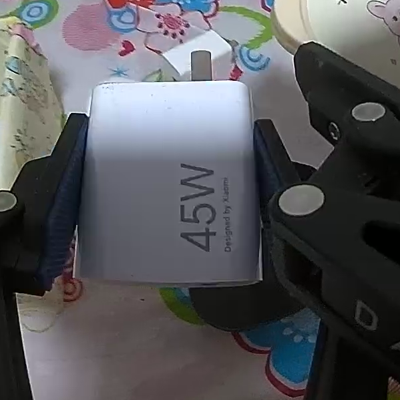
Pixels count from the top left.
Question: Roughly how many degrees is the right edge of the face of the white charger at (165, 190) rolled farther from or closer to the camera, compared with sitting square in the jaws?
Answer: closer to the camera by 7°

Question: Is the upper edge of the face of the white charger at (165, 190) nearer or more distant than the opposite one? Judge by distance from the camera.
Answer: more distant

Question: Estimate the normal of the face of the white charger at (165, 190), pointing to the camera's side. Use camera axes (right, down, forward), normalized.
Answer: [-0.03, -0.18, -0.98]

